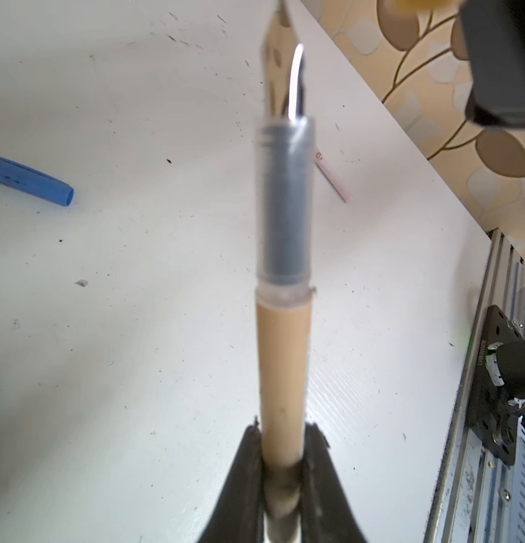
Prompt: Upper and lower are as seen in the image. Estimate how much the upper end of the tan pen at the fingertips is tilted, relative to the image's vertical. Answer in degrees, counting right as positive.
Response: 0

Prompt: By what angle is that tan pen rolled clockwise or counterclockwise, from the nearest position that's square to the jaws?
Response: 0°.

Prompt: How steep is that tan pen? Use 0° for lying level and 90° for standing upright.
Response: 41°.

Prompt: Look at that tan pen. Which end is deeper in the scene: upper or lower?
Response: Lower.

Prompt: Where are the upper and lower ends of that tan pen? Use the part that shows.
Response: <286, 1> and <282, 541>

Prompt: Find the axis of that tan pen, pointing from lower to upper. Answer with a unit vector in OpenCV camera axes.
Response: [-0.02, -0.93, -0.37]

